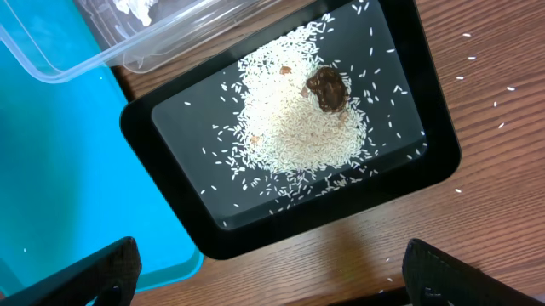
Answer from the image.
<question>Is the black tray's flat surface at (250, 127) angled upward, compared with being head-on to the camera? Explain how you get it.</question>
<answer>Normal (right, down, forward): x=-0.07, y=0.33, z=-0.94
Result: No</answer>
